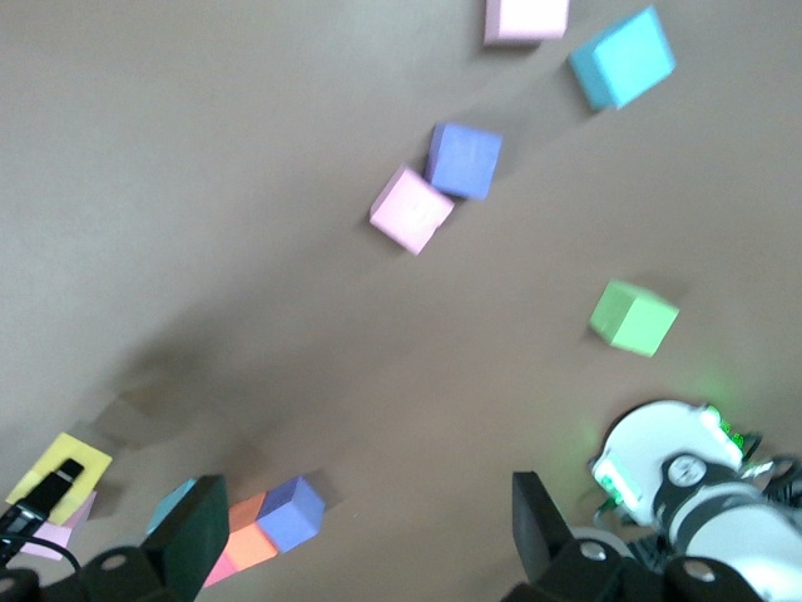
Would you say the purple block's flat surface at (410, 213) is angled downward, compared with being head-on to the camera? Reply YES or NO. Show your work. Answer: Normal (right, down, forward): (0.06, 0.39, -0.92)
Result: YES
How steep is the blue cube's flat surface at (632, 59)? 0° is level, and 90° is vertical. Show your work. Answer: Normal (right, down, forward): (0.05, 0.39, -0.92)
Up: (0.07, 0.39, -0.92)
Result: 1 deg
